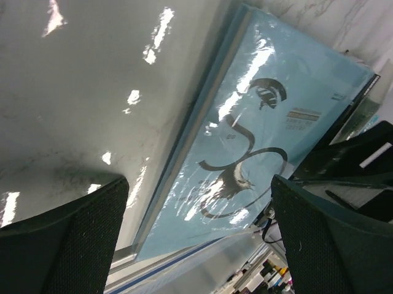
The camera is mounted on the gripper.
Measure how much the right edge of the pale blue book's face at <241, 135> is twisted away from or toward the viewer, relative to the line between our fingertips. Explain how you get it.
Normal (right, down, forward): [0.45, 0.63, -0.63]
Line between the fingertips: [1.00, -0.01, -0.02]
Result: 27° away
